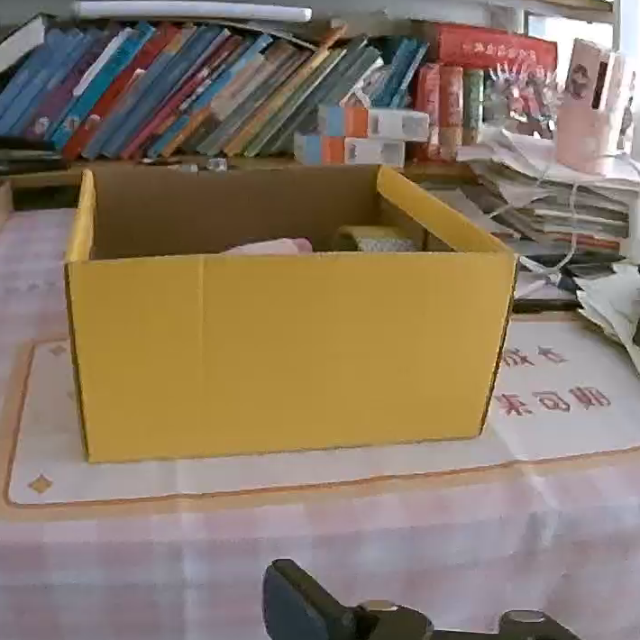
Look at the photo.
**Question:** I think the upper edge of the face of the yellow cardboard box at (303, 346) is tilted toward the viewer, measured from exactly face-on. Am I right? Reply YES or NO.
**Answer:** YES

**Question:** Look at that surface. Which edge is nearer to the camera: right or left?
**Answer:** left

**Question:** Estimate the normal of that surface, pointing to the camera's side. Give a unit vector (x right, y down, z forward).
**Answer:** (0.26, 0.43, -0.86)

